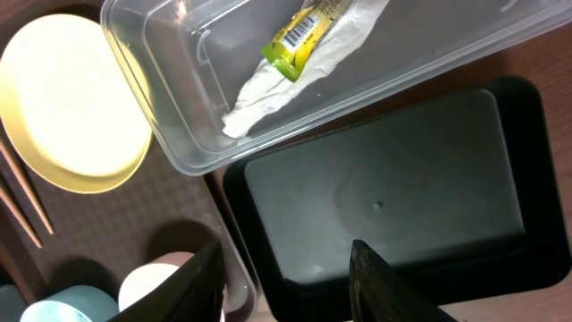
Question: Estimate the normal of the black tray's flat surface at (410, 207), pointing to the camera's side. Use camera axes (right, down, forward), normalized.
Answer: x=-0.16, y=0.21, z=-0.97

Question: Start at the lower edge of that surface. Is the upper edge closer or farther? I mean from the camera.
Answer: Closer

